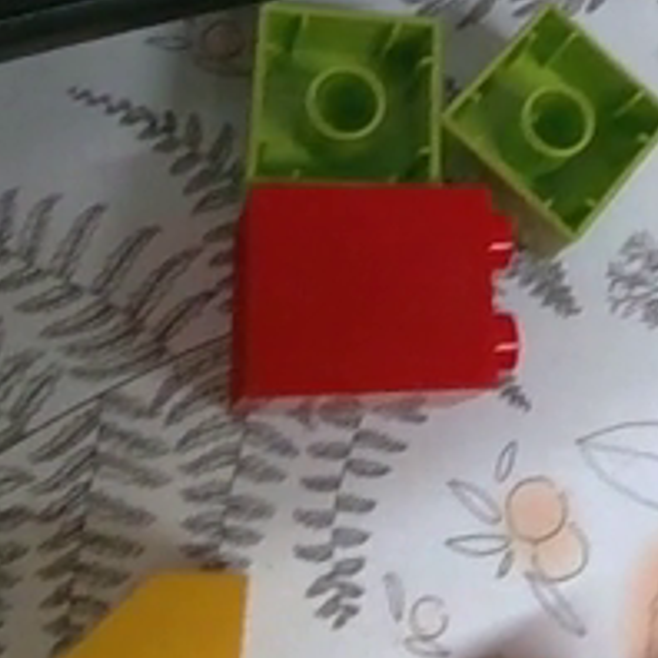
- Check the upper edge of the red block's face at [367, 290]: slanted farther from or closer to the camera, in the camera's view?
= farther
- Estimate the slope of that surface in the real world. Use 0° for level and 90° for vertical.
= 0°
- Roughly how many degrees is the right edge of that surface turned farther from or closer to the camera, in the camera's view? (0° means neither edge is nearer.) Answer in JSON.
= {"direction": "farther", "degrees": 10}
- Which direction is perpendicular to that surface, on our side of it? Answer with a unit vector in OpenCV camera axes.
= [0.14, -0.13, -0.98]
